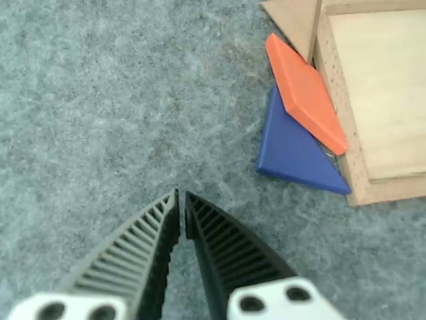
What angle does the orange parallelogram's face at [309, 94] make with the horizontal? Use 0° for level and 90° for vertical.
27°
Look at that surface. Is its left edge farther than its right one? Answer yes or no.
No
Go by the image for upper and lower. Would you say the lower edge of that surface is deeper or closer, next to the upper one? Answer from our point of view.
Closer
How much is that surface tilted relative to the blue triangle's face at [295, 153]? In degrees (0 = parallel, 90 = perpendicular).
20°
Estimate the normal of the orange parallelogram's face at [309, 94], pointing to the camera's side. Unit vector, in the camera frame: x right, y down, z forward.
[0.47, -0.39, -0.79]
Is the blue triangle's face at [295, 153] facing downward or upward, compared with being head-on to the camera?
Up
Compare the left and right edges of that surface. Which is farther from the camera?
Right
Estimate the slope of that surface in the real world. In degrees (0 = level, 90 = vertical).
7°
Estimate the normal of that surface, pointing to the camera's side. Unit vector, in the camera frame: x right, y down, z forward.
[0.21, -0.22, -0.95]
